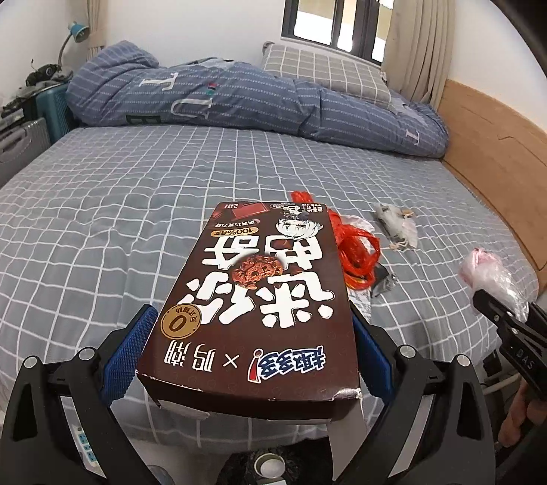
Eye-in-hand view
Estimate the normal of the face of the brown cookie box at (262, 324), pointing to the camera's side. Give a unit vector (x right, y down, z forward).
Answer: [-0.01, -0.82, -0.58]
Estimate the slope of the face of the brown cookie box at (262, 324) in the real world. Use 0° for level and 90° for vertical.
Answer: 13 deg
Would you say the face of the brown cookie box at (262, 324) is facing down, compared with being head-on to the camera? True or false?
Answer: false
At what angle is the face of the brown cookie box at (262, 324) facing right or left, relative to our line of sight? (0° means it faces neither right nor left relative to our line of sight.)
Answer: 2 deg left
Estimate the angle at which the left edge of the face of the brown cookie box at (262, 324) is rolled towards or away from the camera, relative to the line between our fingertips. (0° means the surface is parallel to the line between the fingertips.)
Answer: 5 deg away
